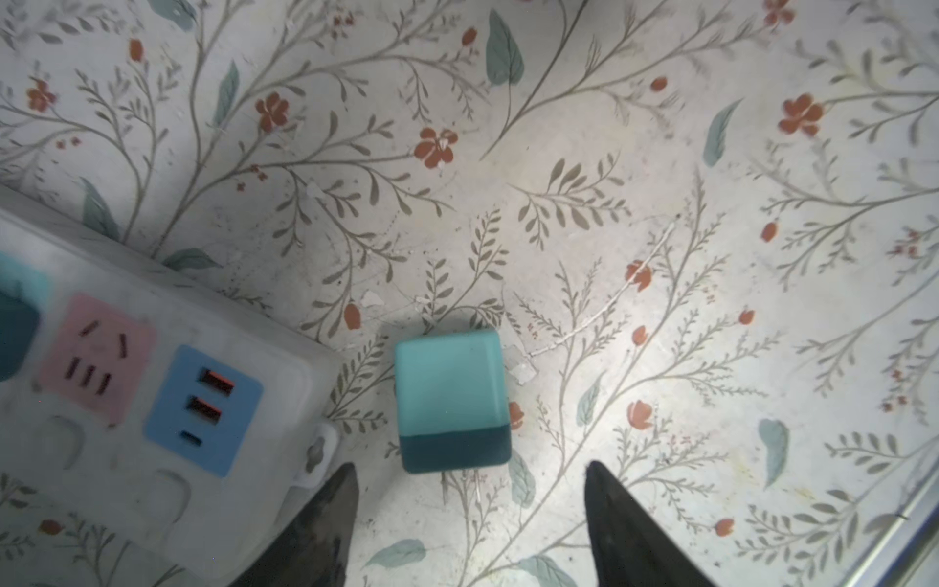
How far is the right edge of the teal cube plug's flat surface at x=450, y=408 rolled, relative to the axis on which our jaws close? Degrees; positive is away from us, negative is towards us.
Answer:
-1
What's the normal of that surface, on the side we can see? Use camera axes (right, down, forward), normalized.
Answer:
[0.00, -0.04, -1.00]
